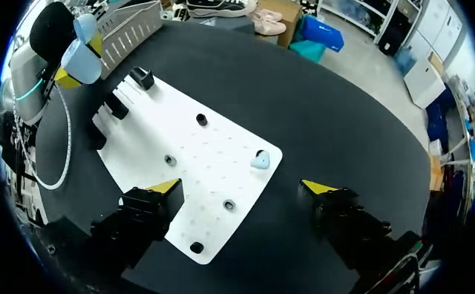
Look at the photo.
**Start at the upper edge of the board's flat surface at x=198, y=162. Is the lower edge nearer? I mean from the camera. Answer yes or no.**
yes

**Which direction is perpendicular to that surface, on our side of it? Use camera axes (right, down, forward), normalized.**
x=-0.04, y=-0.31, z=-0.95

